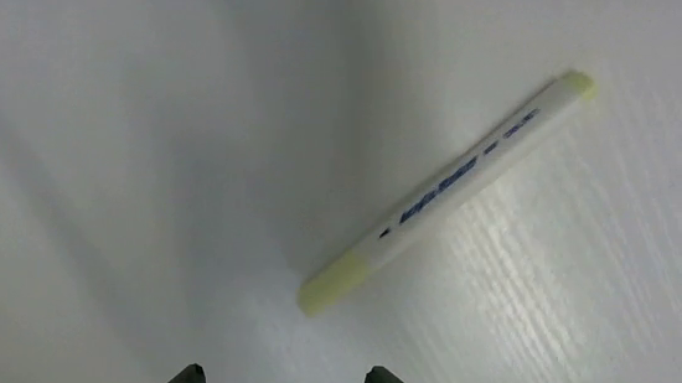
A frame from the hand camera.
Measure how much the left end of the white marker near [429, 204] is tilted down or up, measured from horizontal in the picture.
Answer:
down by 39°
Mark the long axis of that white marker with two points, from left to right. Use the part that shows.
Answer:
[301, 308] and [588, 76]
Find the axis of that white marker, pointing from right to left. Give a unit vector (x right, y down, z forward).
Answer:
[-0.75, 0.65, 0.15]
